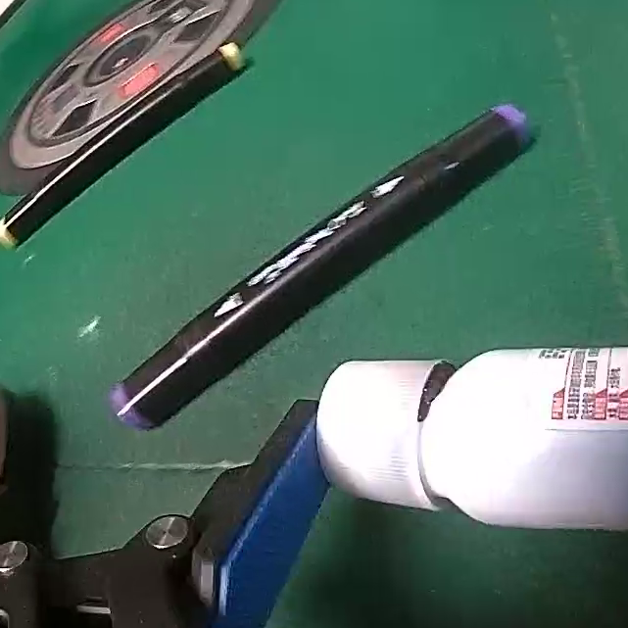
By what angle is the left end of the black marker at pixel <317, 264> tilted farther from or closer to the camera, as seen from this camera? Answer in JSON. {"direction": "none", "degrees": 0}
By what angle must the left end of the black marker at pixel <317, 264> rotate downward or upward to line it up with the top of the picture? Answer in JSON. {"turn": "up", "degrees": 37}
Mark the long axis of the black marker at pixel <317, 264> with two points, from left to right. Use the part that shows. <120, 421> and <525, 116>
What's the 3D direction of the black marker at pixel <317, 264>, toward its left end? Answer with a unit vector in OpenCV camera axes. [-0.80, 0.60, 0.05]
